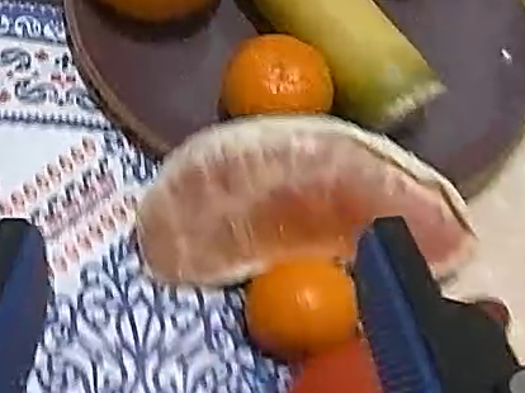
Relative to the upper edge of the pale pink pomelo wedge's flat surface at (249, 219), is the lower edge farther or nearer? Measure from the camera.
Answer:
Farther.
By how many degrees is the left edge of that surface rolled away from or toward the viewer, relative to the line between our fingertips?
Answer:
Toward by 3°.
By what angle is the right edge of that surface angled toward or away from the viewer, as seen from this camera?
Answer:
Away by 7°.
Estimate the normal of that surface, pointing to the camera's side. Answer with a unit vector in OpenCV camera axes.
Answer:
(0.13, 0.29, -0.95)
